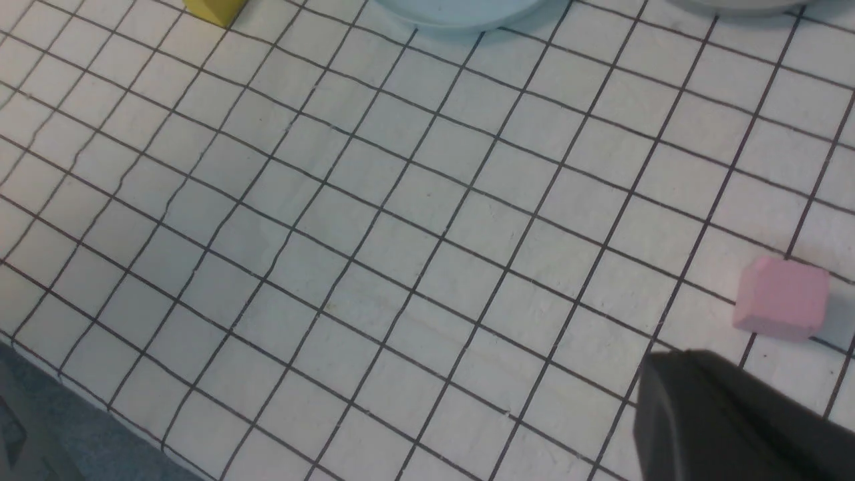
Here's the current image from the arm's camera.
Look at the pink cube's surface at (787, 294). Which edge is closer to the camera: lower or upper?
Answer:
Lower
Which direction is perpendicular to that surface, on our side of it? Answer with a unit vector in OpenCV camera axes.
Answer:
(-0.21, -0.32, -0.92)
